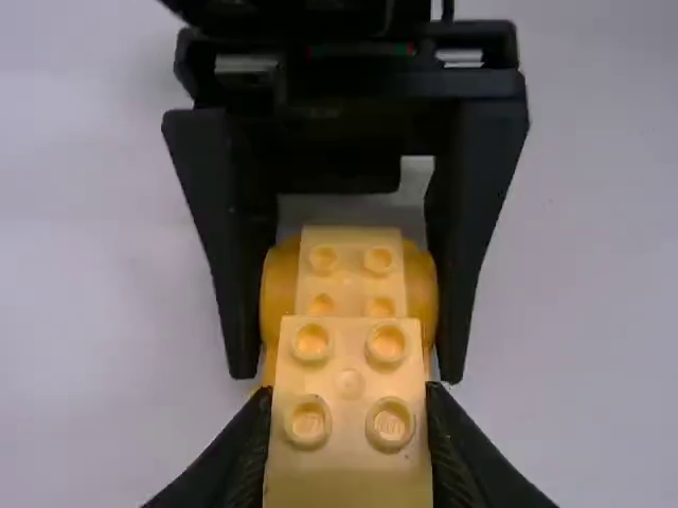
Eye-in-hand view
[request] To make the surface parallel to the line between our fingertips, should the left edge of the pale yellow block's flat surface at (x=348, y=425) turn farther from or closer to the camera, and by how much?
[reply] turn it closer to the camera by 1 degree
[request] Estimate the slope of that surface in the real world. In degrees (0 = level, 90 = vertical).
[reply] 6 degrees
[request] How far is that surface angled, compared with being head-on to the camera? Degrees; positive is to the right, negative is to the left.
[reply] -1
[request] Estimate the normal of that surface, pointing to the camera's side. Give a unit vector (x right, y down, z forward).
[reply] [-0.04, -0.47, -0.88]
